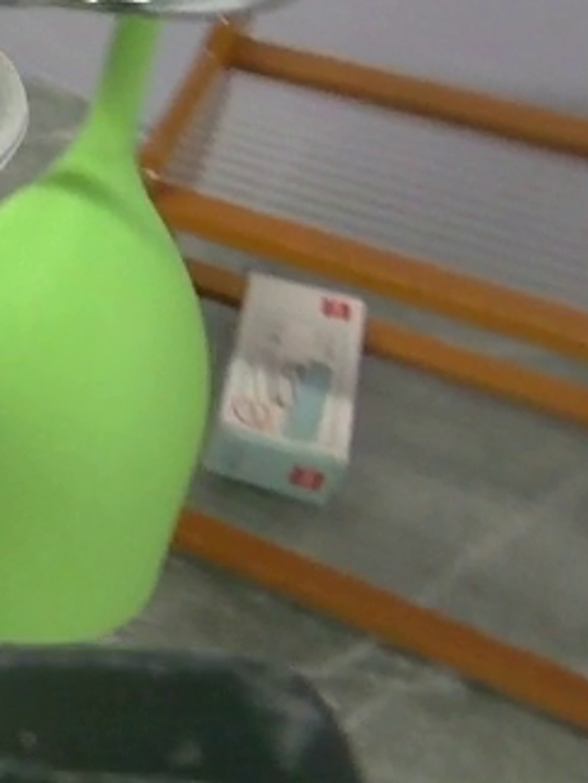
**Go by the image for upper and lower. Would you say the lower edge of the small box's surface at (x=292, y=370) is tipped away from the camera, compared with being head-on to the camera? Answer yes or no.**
No.

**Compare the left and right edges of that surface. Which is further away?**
Right.

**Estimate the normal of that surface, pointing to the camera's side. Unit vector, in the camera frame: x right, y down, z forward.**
x=0.33, y=-0.65, z=-0.69

